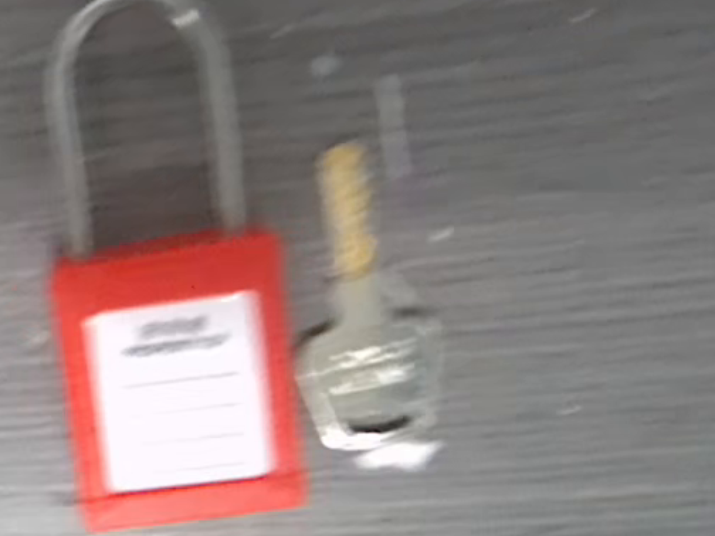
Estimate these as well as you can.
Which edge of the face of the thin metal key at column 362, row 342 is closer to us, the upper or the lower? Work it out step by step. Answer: Normal (right, down, forward): [0.24, 0.15, -0.96]
Result: Upper.
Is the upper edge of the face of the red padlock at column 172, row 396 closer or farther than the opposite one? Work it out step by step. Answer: Normal (right, down, forward): [0.25, 0.16, -0.96]
Result: Closer.
